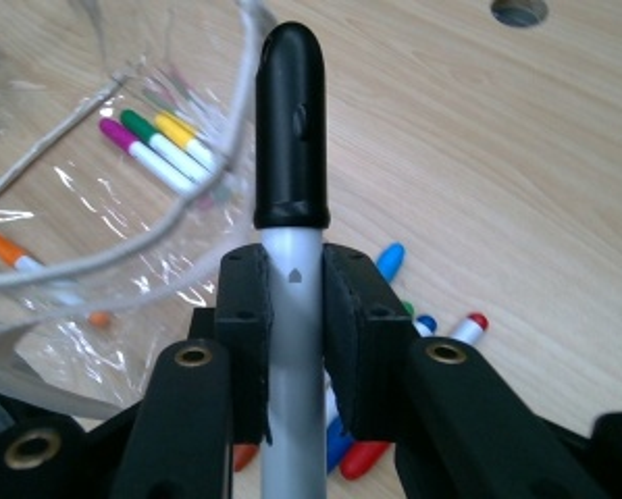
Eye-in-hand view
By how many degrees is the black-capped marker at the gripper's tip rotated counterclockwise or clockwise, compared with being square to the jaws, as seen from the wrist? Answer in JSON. {"direction": "counterclockwise", "degrees": 1}
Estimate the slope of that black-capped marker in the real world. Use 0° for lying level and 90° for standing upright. 23 degrees
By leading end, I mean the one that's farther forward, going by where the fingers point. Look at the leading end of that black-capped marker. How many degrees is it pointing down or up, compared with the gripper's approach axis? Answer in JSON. {"direction": "up", "degrees": 70}
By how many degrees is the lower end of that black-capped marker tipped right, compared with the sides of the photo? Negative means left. 1
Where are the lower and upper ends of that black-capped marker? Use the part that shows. 293,230 and 290,23
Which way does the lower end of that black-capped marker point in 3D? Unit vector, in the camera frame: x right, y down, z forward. x=0.01, y=1.00, z=-0.03
